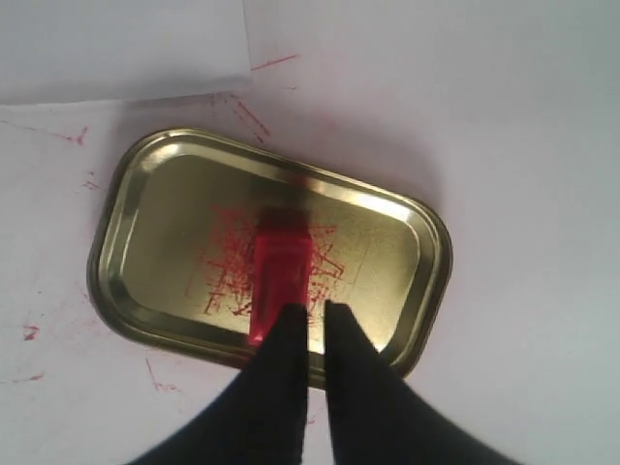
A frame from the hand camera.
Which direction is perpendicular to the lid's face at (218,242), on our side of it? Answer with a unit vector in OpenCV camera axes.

x=0.12, y=0.18, z=-0.98

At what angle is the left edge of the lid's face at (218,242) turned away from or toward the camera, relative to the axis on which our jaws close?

6 deg toward.

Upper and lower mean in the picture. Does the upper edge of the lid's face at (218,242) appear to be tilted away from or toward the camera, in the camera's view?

Toward.

